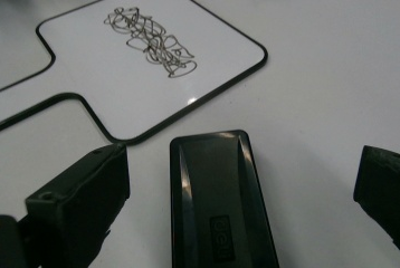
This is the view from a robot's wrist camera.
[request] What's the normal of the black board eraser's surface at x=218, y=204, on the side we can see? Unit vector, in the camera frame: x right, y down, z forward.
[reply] x=-0.10, y=-0.55, z=-0.83
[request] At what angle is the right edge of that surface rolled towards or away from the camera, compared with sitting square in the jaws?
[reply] towards by 3°
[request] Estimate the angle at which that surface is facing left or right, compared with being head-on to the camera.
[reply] left by 2°
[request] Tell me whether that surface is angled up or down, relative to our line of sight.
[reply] up
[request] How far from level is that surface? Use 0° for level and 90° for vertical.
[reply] 2°
